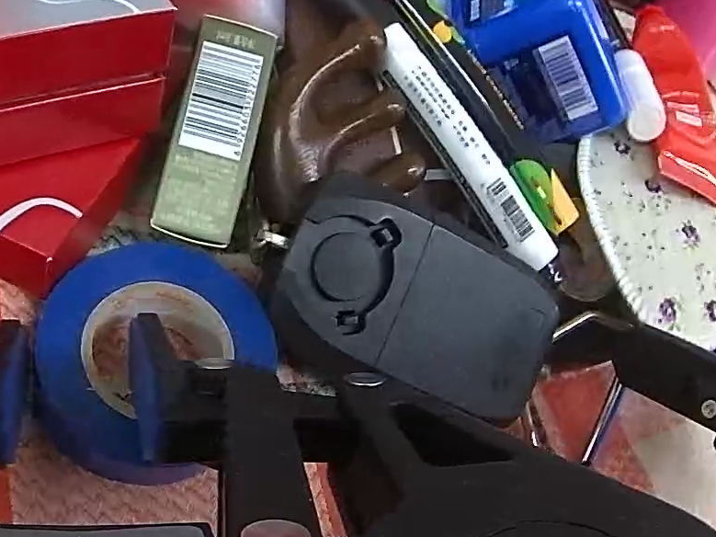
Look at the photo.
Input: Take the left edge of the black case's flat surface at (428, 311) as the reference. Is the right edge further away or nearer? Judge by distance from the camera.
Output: Further away.
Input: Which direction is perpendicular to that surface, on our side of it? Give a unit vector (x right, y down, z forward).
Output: [0.40, -0.03, -0.92]
